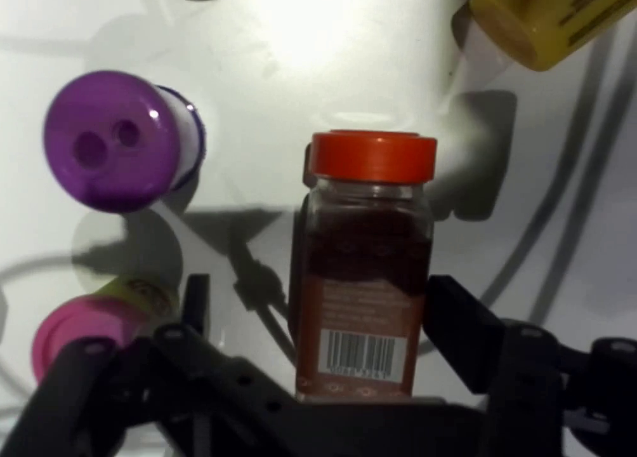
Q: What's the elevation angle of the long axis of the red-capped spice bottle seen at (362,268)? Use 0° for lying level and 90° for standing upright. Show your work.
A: Ends: upper (377,131); lower (346,409)
Axis, lower to upper (right, down, forward): x=0.09, y=-0.98, z=-0.15
Up: x=0.07, y=0.22, z=-0.97
Result: 4°
